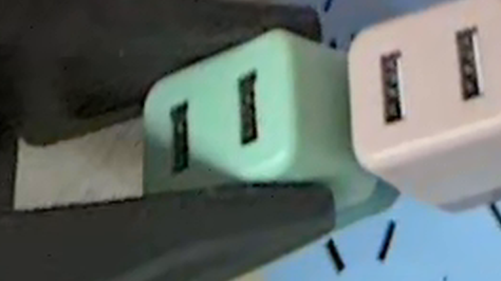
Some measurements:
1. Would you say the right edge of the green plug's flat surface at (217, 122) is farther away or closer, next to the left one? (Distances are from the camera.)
Closer.
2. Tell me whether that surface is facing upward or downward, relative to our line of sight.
Up.
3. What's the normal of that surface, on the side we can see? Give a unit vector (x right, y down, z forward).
[-0.55, -0.18, -0.81]
